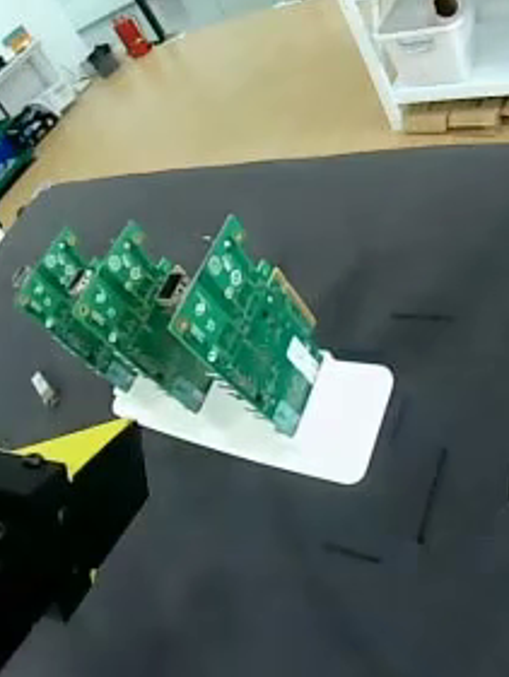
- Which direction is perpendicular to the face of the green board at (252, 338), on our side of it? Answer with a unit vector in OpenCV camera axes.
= [0.77, 0.09, -0.63]
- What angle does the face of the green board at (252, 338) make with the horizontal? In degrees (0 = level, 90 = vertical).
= 89 deg.
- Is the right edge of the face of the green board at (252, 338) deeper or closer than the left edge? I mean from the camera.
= Deeper.
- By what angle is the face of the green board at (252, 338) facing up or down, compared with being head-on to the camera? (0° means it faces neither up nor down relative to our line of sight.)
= 8 deg down.
